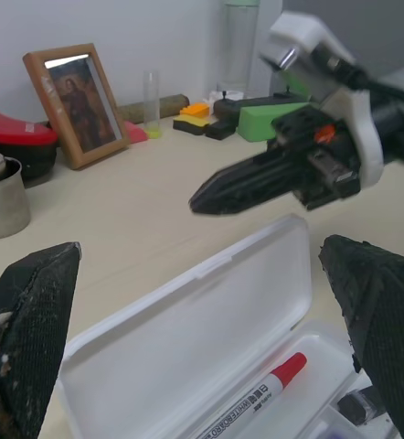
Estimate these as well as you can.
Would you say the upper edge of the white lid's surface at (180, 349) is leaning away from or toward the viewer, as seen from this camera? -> Toward the viewer.
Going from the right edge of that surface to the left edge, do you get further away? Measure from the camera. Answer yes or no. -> No.
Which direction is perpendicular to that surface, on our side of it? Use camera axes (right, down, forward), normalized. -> x=0.68, y=0.20, z=-0.70
